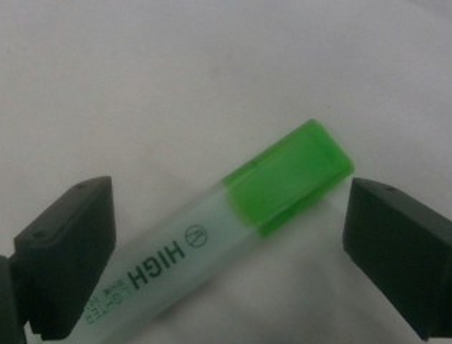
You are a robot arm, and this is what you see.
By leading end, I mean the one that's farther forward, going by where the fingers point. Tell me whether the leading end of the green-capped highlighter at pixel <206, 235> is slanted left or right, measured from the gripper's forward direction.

right

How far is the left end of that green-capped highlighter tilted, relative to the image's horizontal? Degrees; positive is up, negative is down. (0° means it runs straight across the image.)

-37

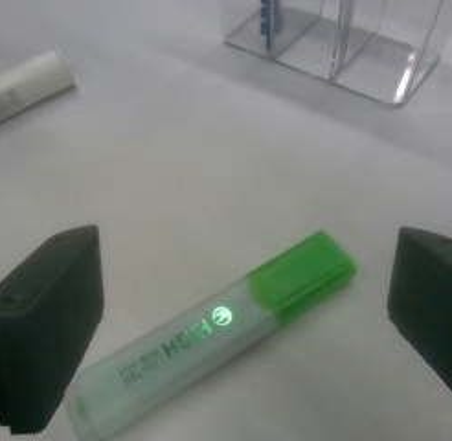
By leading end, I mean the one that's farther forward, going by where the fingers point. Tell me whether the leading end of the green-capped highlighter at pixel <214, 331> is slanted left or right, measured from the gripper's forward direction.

right

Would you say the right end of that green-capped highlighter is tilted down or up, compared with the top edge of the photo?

up

